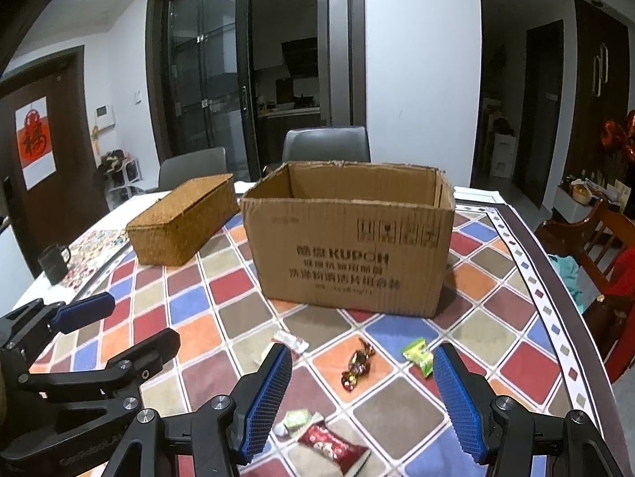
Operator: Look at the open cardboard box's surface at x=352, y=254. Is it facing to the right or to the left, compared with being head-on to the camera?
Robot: Left
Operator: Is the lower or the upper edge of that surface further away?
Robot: Lower
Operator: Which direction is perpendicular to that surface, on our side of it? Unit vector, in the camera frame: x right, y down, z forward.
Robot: (-0.30, 0.52, -0.80)
